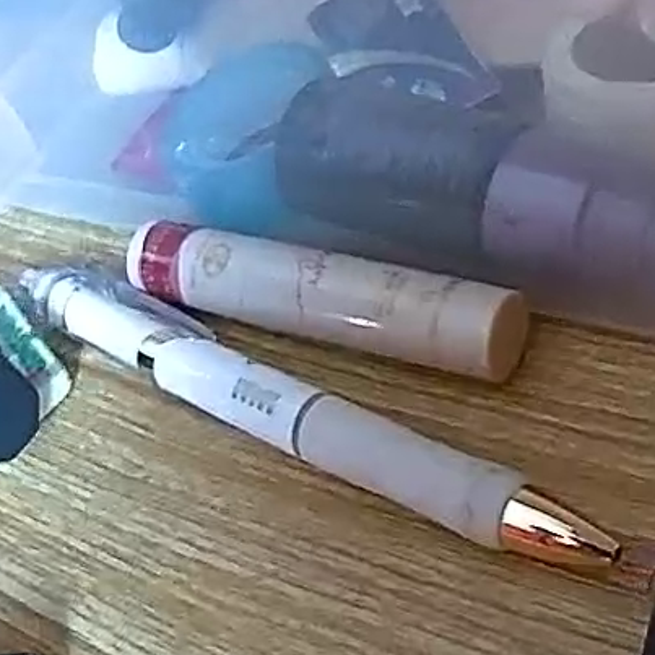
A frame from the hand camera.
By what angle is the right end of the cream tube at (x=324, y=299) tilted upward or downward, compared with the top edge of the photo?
13 degrees down
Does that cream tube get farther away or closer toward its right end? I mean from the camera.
closer
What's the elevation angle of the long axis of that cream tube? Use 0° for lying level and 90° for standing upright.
1 degree
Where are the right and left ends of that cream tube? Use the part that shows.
(x=525, y=346) and (x=126, y=253)
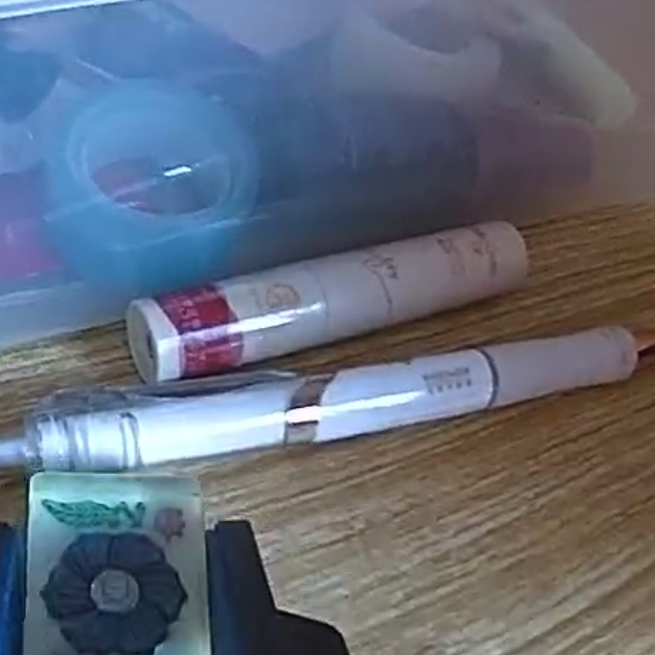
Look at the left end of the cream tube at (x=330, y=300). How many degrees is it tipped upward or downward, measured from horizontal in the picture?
15 degrees down
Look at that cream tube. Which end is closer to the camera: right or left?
left
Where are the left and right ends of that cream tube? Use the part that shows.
(x=132, y=354) and (x=527, y=246)
